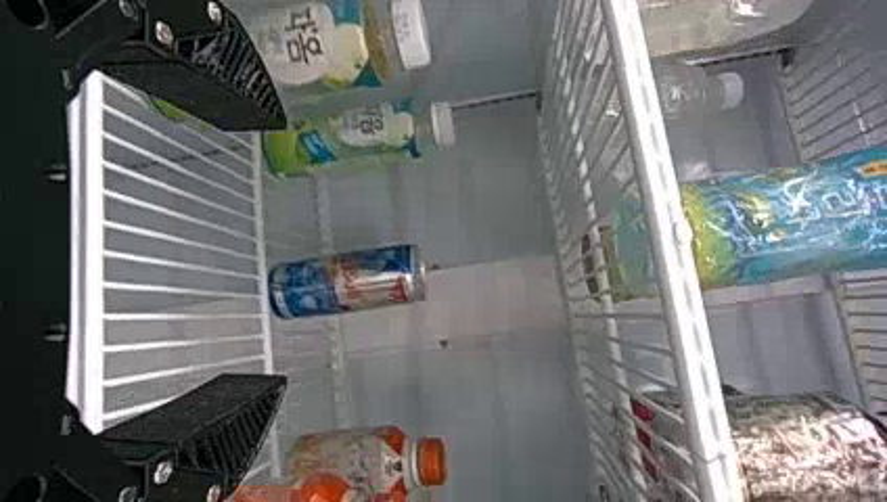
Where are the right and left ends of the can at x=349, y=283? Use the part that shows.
x=424, y=269 and x=269, y=298
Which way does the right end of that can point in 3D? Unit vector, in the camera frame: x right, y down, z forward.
[0.97, -0.19, -0.14]
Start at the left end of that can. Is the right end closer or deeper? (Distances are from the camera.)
closer
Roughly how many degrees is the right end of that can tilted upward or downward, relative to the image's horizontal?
up by 11 degrees
